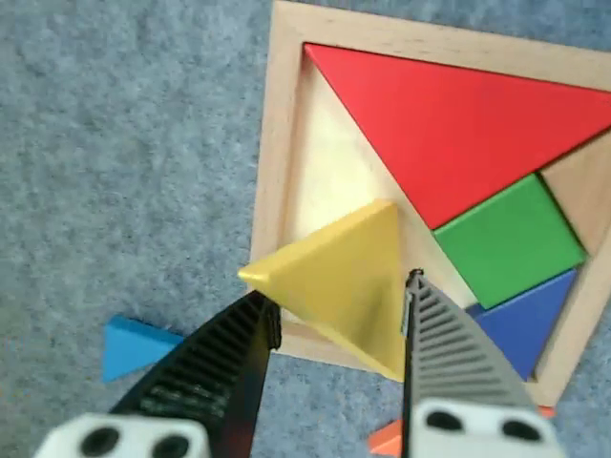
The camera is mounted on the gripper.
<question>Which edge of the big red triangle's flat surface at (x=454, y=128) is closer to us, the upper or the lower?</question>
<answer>Upper.</answer>
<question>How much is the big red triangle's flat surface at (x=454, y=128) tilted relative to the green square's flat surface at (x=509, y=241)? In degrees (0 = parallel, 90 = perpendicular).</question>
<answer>3 degrees.</answer>
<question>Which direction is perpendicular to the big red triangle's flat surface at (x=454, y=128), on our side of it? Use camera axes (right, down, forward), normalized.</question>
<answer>[-0.11, 0.37, -0.92]</answer>
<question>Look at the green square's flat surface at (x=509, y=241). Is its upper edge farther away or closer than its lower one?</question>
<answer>Closer.</answer>
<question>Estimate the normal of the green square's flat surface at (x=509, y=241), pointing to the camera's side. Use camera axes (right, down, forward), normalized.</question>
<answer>[-0.12, 0.42, -0.90]</answer>
